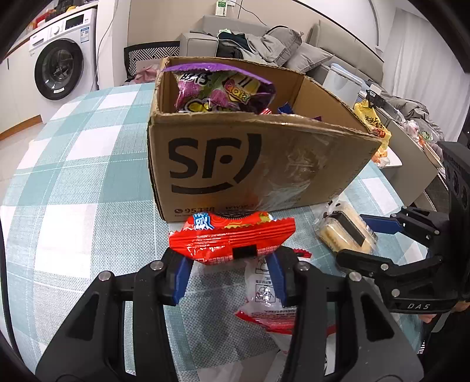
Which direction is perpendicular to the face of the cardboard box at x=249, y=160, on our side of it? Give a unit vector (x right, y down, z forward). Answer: x=0.22, y=0.80, z=-0.56
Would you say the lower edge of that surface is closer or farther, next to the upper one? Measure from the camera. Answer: farther
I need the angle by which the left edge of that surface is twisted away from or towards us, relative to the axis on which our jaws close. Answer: 12° towards us
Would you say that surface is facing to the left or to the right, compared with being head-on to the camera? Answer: to the right
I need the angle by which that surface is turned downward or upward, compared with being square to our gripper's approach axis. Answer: 37° downward
